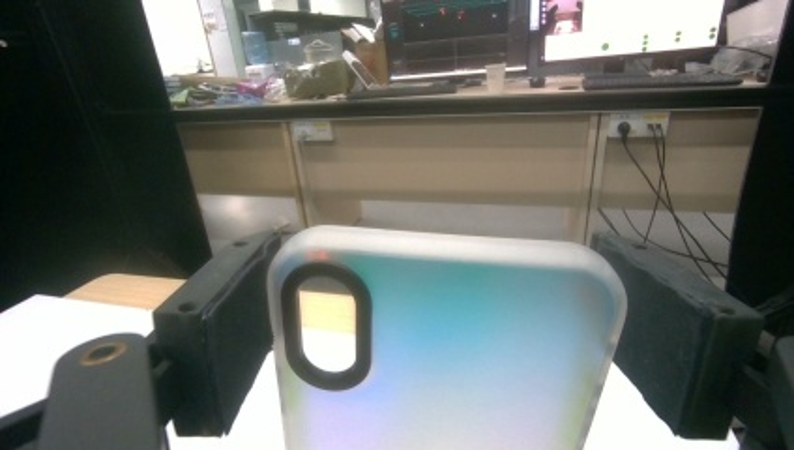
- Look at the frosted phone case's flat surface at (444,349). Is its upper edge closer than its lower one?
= yes
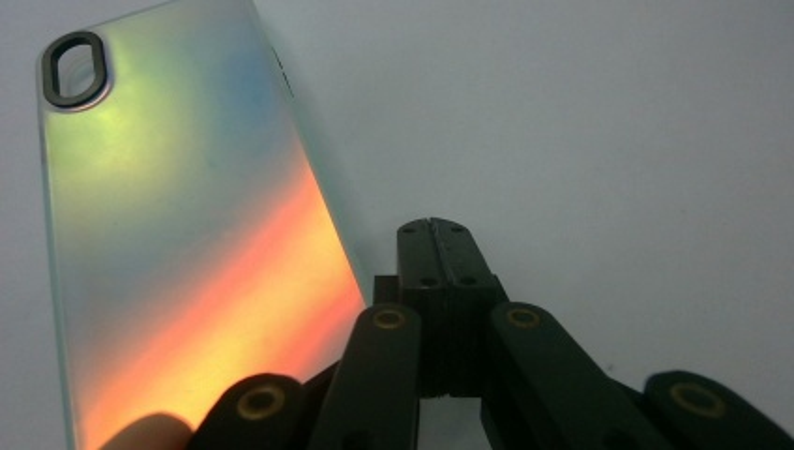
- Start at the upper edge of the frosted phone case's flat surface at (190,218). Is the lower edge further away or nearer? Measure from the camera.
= nearer
